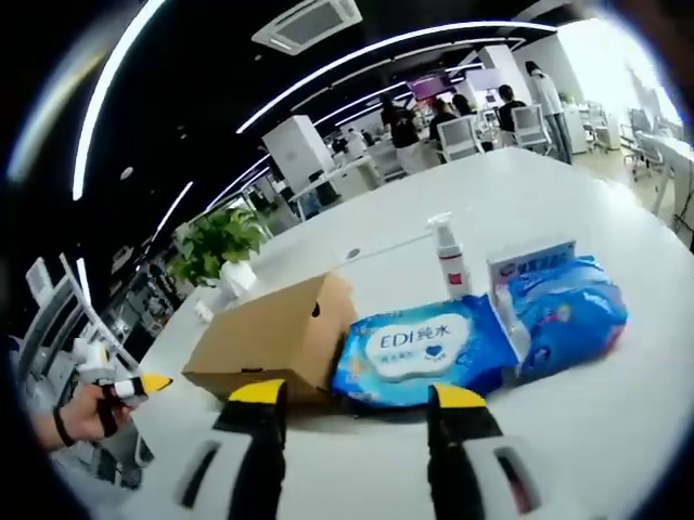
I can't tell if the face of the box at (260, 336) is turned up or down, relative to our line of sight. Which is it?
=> up
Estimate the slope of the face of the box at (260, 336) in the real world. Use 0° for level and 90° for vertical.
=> 6°
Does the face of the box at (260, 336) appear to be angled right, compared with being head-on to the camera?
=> no
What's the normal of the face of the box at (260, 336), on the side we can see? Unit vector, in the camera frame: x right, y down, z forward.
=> [-0.43, -0.76, -0.49]
